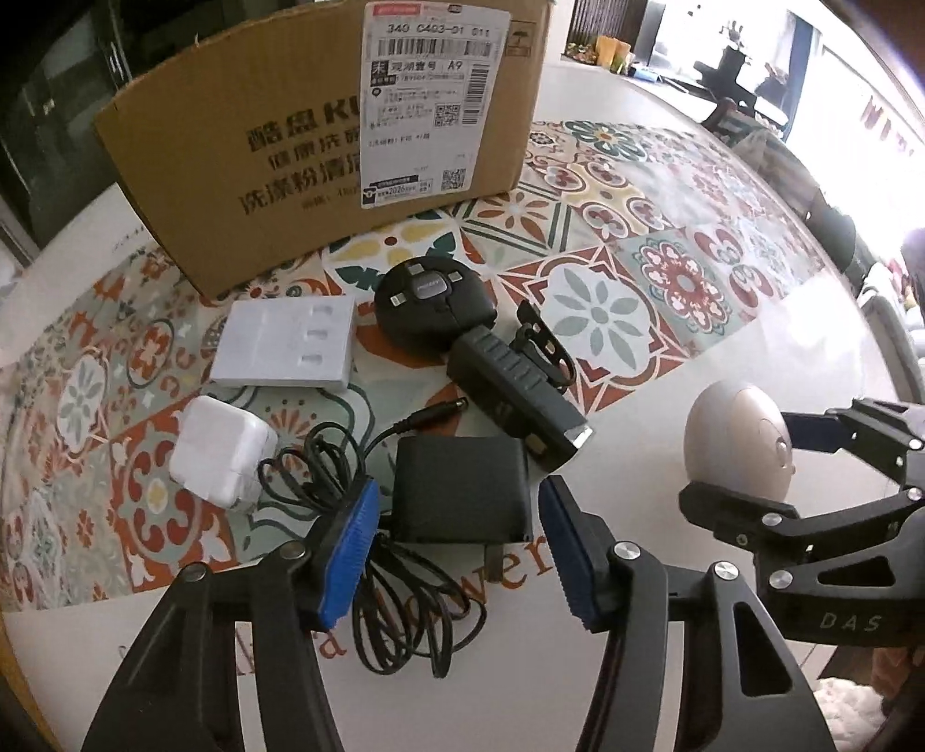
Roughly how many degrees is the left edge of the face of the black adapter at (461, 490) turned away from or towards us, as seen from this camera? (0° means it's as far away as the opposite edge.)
Towards us by 4 deg.
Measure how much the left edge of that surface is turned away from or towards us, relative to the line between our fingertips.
Towards us by 2 deg.
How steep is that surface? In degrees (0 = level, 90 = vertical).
8 deg.
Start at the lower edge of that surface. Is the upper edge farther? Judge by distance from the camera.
Yep.
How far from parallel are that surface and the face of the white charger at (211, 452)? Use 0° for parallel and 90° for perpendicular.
8 deg.
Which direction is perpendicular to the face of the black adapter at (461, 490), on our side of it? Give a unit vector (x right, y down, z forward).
(0.06, -0.55, -0.83)
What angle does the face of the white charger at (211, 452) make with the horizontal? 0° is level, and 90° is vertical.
1 deg.
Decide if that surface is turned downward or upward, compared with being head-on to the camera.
Upward.
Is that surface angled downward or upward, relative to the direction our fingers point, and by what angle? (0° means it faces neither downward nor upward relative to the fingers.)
Upward by 38 deg.
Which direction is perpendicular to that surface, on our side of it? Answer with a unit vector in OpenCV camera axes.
(0.05, -0.43, -0.90)
